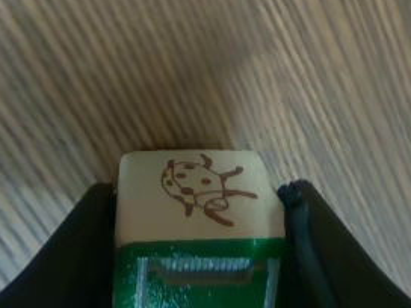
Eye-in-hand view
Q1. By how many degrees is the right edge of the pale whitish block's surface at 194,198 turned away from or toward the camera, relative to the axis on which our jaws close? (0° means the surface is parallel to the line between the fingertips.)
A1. 3° away from the camera

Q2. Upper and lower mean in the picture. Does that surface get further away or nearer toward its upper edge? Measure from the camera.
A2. further away

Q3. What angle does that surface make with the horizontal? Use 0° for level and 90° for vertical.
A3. 86°

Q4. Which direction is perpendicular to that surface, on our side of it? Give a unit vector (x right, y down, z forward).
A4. [0.06, -0.85, -0.53]

